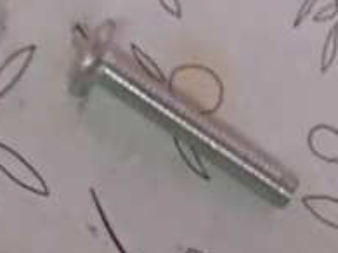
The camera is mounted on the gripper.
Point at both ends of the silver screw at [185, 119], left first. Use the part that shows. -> [71, 36] and [292, 198]
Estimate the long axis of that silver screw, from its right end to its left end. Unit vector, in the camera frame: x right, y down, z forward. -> x=-0.83, y=-0.56, z=0.07
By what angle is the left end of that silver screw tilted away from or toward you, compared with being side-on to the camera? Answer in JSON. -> {"direction": "away", "degrees": 4}
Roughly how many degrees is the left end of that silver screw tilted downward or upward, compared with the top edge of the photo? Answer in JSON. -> {"direction": "up", "degrees": 36}
